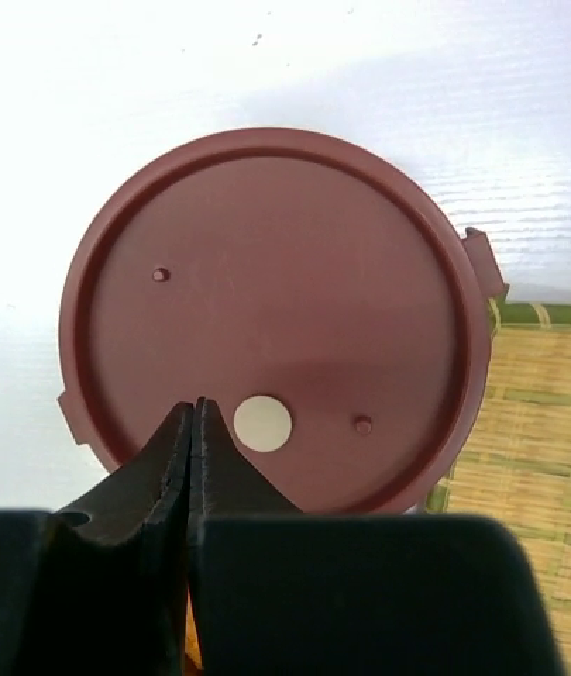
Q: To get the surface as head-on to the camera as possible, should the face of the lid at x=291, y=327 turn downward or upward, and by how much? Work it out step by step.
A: Normal (right, down, forward): x=-0.09, y=0.17, z=-0.98
Result: turn it 9° upward
